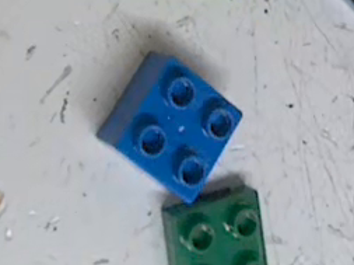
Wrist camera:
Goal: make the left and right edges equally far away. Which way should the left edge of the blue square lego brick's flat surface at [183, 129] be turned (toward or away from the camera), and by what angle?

Turn it away from the camera by 21°.

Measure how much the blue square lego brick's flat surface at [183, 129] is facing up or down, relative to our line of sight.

Down by 11°.

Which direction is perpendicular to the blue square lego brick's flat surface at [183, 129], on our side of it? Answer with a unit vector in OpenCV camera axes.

[0.35, 0.18, -0.92]

